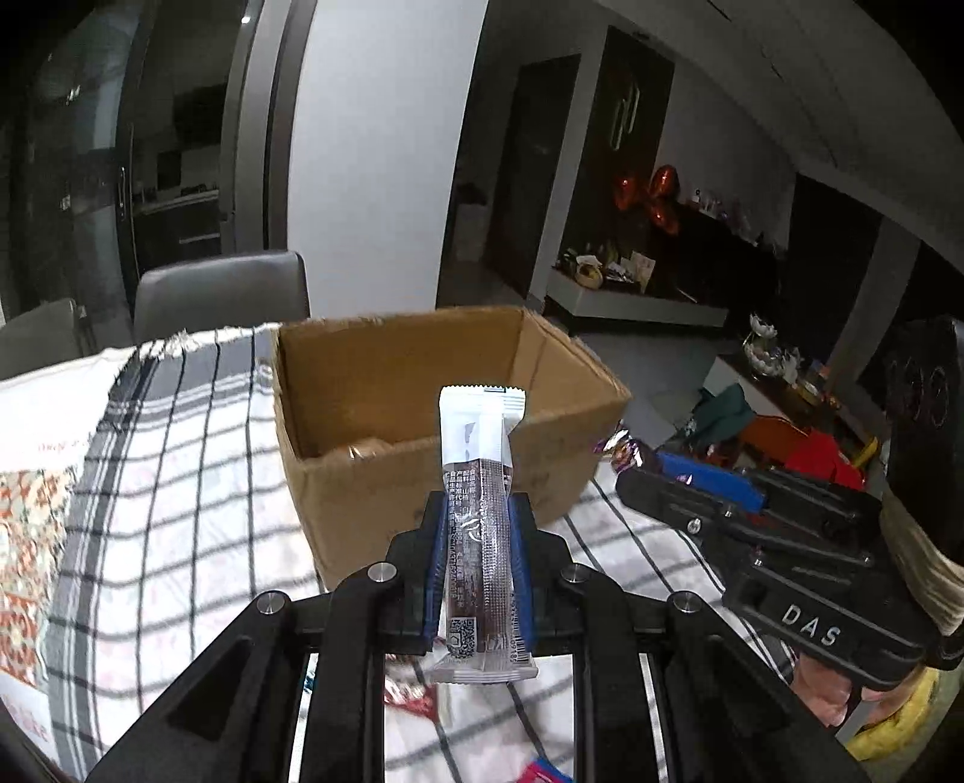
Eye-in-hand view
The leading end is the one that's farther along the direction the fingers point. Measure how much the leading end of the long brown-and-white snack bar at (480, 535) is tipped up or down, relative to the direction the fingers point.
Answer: Up by 42 degrees.
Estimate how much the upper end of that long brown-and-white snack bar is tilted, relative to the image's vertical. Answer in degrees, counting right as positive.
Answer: -2
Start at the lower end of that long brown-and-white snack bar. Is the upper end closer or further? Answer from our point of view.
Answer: Further.
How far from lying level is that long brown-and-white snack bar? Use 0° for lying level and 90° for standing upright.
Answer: 18 degrees.
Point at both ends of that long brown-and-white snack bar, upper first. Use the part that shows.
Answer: (475, 384) and (486, 684)
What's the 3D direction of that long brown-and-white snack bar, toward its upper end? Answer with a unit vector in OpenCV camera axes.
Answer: [-0.04, -0.81, 0.59]
